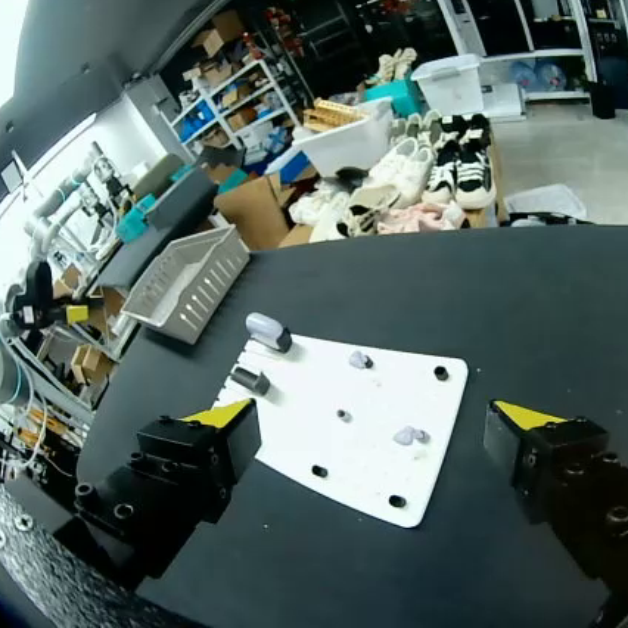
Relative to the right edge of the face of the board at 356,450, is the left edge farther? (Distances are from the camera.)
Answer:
yes
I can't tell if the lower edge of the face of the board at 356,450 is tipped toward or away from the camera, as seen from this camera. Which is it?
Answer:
toward
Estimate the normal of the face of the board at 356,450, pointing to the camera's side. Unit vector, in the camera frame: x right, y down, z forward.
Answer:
[-0.51, -0.58, -0.63]
